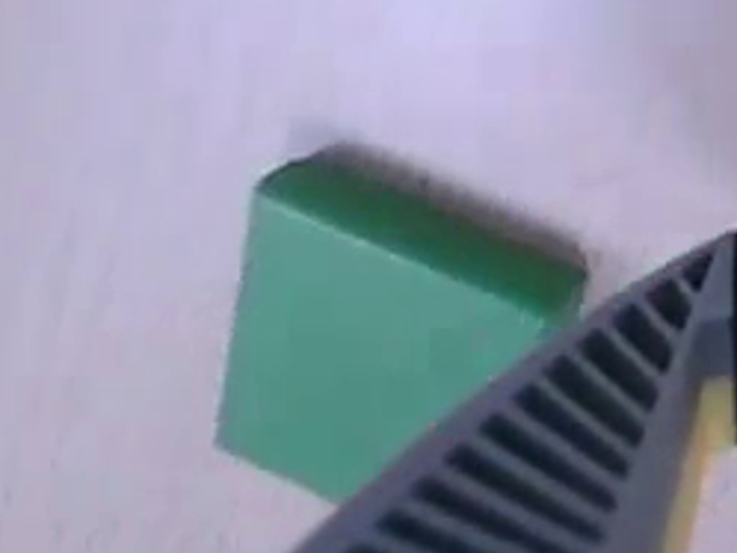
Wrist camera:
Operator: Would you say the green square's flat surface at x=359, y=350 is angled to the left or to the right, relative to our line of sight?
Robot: left
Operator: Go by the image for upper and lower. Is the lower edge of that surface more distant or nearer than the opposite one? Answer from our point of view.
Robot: more distant
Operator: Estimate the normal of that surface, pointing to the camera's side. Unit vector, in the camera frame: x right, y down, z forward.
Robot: [-0.57, 0.43, -0.70]
